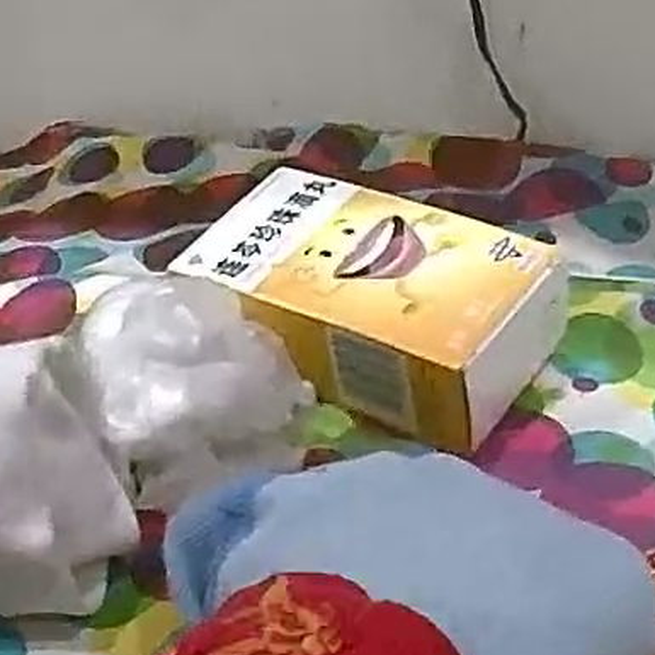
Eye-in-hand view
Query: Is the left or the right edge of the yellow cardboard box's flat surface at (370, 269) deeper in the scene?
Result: Left
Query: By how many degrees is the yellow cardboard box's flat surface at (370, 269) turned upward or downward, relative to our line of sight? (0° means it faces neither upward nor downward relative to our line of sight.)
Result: 51° up
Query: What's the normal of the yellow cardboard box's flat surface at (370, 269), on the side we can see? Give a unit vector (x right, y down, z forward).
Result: x=-0.16, y=-0.73, z=-0.66
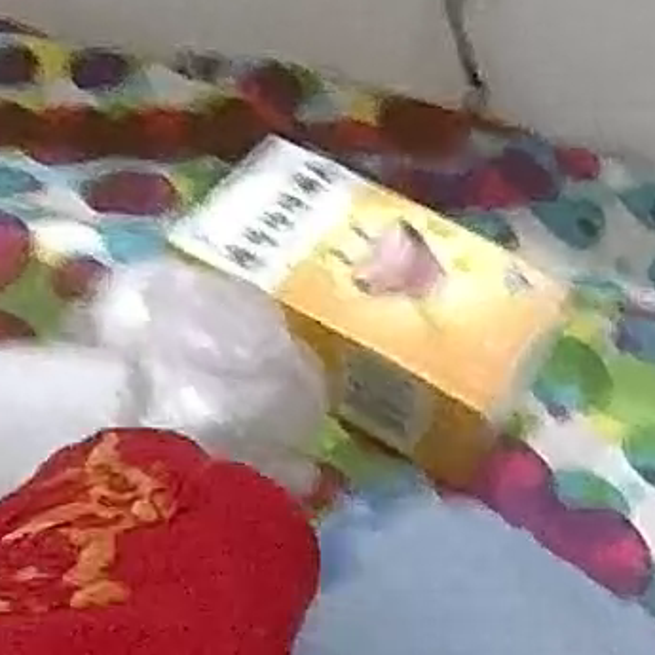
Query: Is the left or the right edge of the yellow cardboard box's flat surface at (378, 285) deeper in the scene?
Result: Right
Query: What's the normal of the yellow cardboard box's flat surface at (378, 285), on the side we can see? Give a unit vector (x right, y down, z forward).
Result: x=0.11, y=-0.65, z=-0.75
